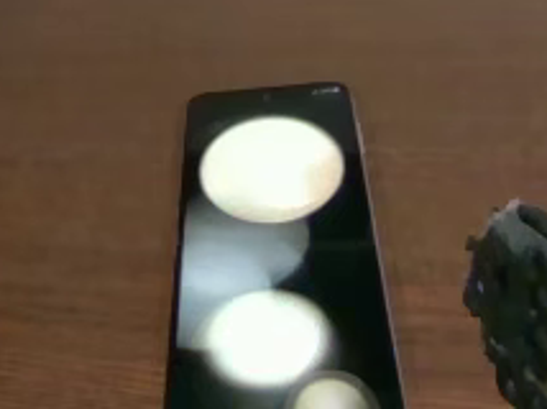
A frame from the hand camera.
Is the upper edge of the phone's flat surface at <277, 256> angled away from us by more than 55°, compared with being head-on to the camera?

No

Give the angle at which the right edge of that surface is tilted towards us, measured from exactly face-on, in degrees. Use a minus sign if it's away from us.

6

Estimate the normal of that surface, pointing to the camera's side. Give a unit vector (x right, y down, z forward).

[-0.09, -0.69, -0.72]

